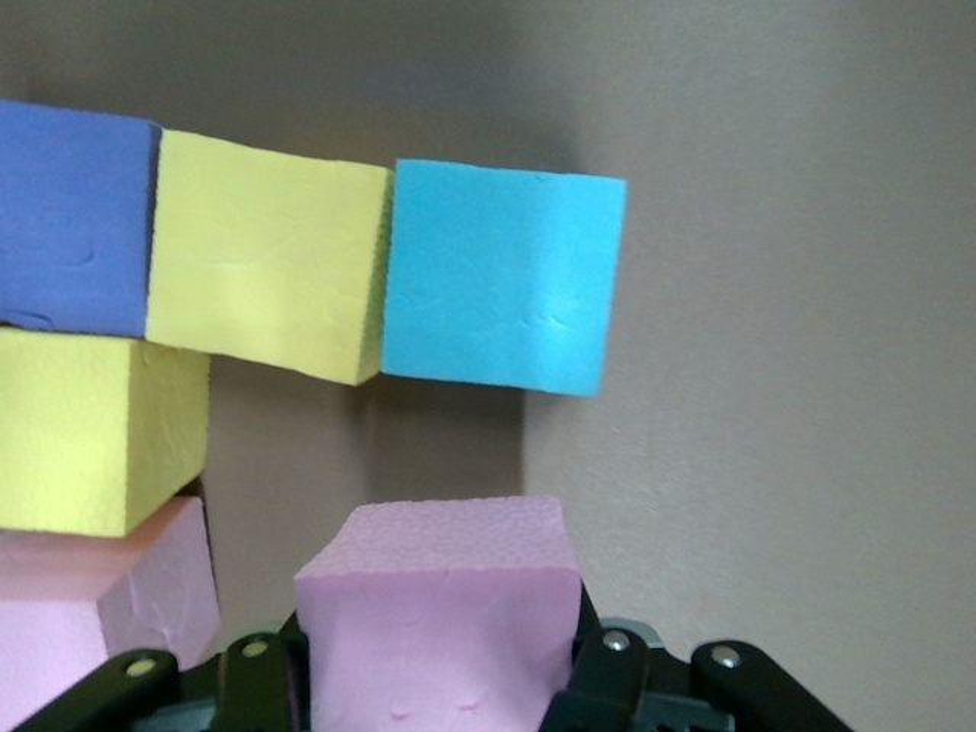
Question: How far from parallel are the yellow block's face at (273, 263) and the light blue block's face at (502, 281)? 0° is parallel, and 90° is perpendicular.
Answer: 2°

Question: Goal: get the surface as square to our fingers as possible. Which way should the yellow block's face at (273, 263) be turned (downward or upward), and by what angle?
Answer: Turn it 2° upward

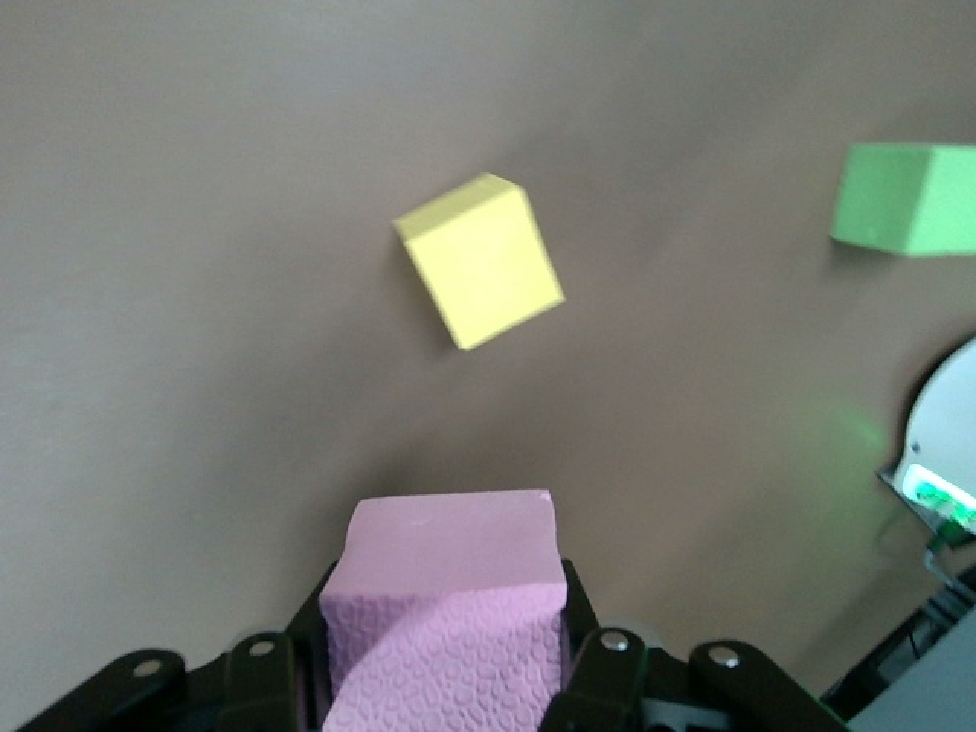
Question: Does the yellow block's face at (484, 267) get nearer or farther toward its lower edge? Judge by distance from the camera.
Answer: Farther

